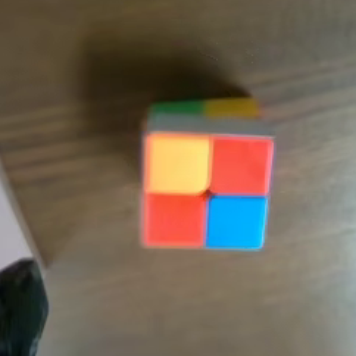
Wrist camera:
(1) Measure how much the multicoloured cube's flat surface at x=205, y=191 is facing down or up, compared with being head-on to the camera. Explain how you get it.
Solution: Normal (right, down, forward): [-0.05, 0.42, -0.91]
Result: Down by 26 deg
